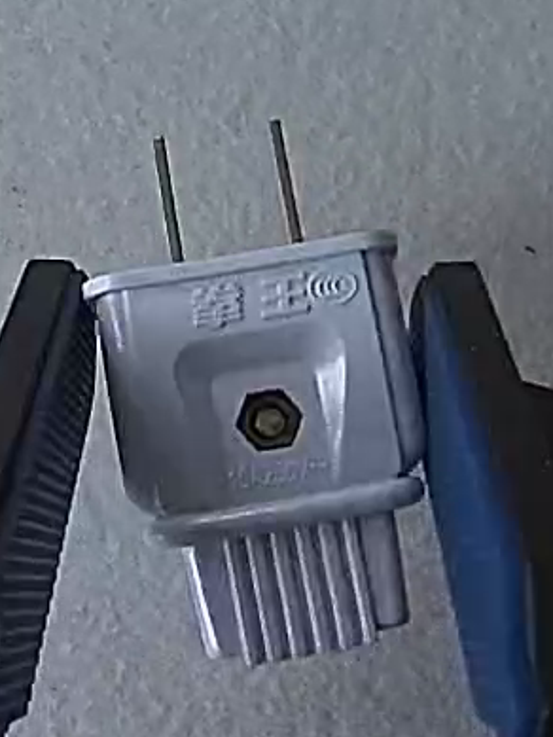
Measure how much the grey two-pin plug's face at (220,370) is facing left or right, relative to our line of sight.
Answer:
Left by 4 degrees
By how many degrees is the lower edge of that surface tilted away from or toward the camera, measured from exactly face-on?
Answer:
Away by 3 degrees
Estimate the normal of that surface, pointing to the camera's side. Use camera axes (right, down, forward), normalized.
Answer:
x=-0.02, y=0.05, z=-1.00
